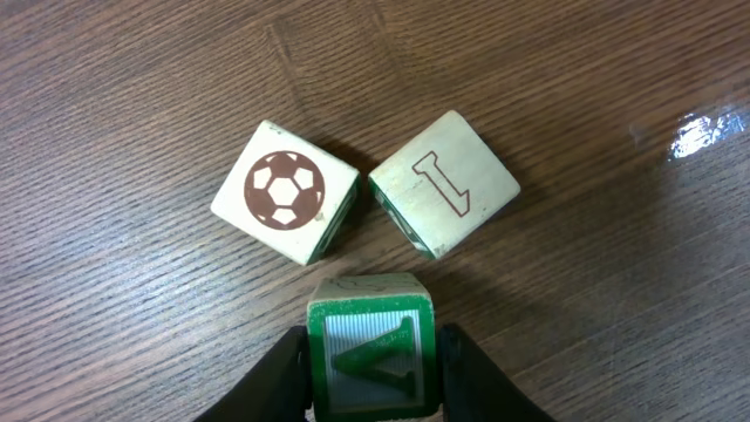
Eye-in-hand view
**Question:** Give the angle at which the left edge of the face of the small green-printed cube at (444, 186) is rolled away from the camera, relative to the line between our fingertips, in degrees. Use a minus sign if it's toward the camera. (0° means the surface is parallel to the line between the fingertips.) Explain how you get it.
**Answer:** Normal (right, down, forward): (-0.01, -0.09, -1.00)
Line between the fingertips: (1.00, 0.01, 0.00)
Result: 0

